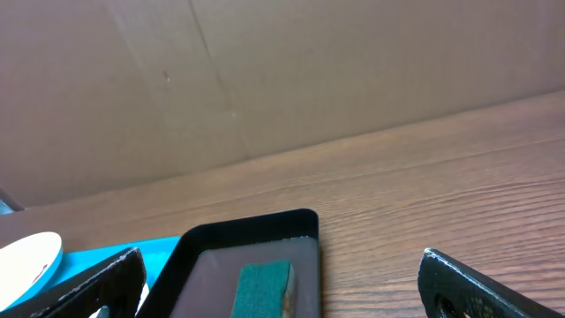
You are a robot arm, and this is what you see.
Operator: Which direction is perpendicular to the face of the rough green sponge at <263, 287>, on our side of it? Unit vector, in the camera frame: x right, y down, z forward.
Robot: (-0.27, -0.87, -0.41)
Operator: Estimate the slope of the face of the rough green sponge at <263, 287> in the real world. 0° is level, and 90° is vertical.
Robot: 0°.
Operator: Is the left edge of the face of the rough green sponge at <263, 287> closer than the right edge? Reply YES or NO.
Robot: NO
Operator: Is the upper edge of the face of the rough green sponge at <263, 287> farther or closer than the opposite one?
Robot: Farther.
